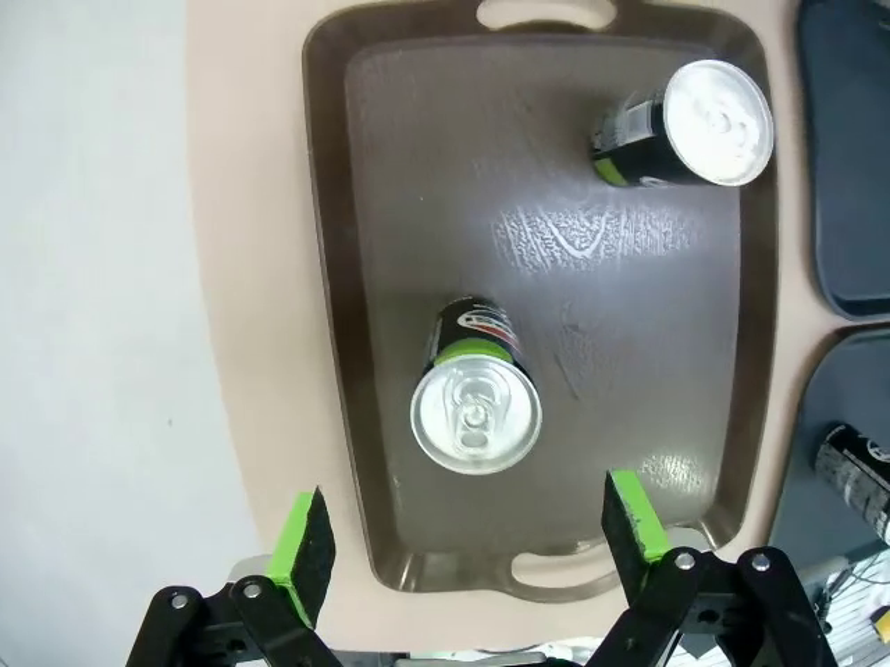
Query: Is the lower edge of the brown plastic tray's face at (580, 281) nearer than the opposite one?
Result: no
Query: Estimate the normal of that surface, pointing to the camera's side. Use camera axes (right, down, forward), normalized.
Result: (-0.01, 0.26, -0.97)
